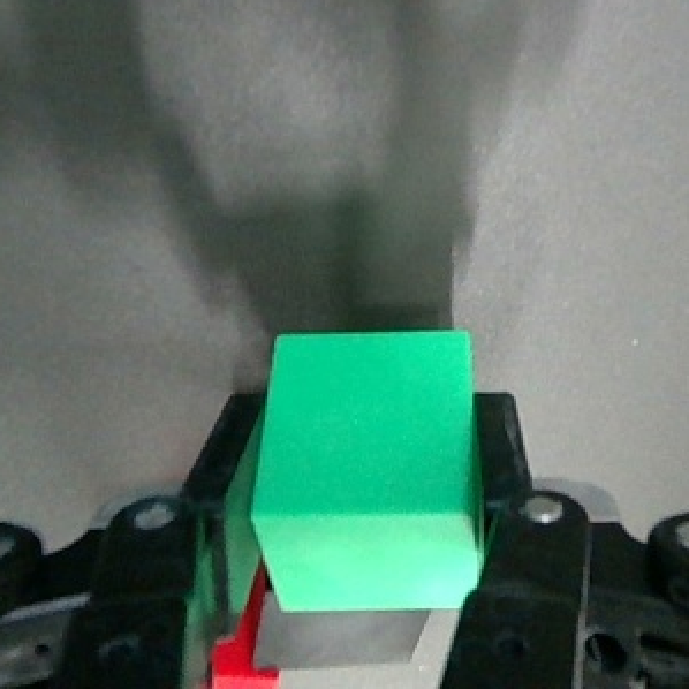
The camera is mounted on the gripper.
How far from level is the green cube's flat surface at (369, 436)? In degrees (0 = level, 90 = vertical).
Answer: 89 degrees
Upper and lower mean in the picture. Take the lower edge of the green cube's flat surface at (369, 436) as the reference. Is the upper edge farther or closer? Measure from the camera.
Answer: Farther
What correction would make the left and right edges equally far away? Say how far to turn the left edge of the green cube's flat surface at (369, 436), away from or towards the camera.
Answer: Turn it towards the camera by 4 degrees
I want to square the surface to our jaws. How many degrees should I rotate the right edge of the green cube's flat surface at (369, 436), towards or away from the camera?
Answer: 0 degrees
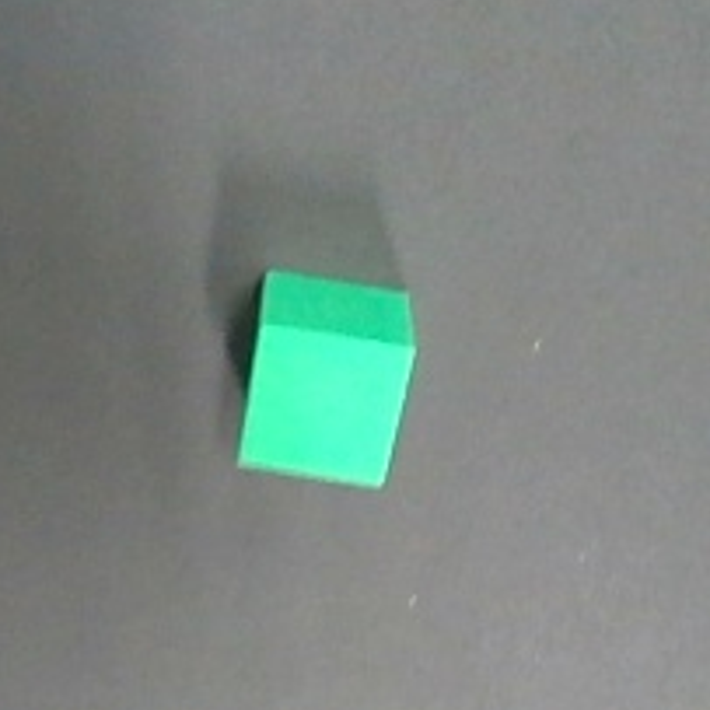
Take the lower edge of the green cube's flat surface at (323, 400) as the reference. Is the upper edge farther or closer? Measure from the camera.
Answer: Closer
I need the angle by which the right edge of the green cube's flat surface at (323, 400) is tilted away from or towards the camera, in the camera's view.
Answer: Towards by 3 degrees
